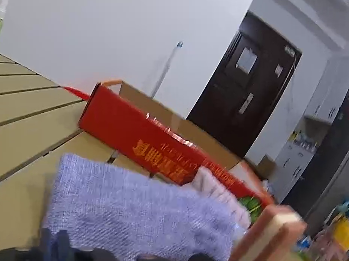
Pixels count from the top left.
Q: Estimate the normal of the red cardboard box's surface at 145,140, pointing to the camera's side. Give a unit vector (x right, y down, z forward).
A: [0.01, 0.20, -0.98]
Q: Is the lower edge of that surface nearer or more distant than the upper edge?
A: more distant
